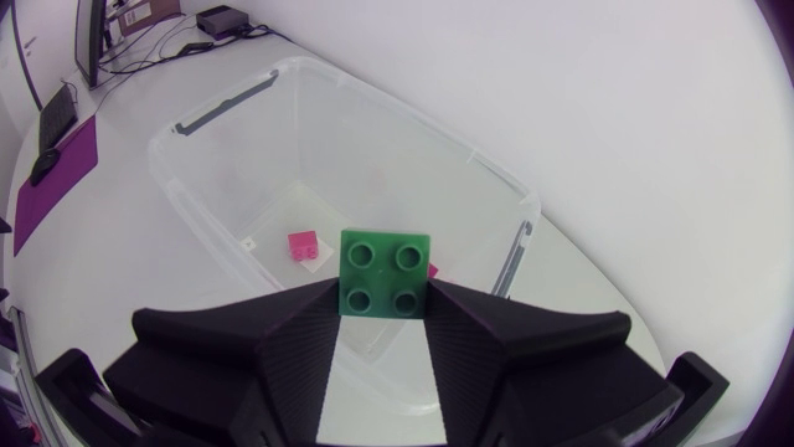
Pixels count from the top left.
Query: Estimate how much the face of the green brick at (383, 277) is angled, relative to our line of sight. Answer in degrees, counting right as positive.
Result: 0
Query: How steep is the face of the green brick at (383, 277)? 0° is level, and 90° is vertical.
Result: 32°
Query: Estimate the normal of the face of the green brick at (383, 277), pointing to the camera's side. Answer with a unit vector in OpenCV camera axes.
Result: x=0.04, y=0.00, z=-1.00
